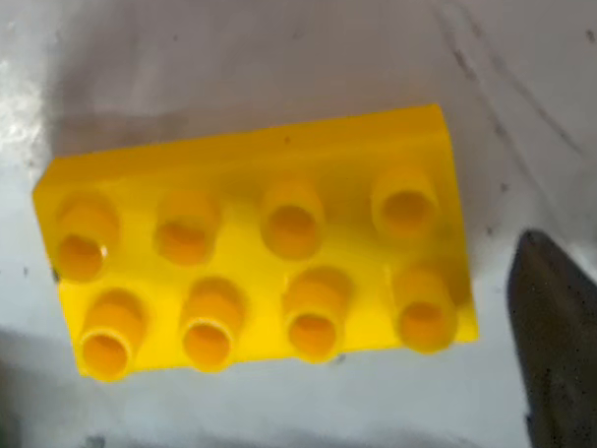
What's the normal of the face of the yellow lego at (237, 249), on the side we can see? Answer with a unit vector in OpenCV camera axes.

[0.00, 0.50, -0.87]

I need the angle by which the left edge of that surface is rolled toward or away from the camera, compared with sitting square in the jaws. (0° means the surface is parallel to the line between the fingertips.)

5° away from the camera

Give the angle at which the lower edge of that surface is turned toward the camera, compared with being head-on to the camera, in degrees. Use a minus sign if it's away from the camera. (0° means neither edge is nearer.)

-32

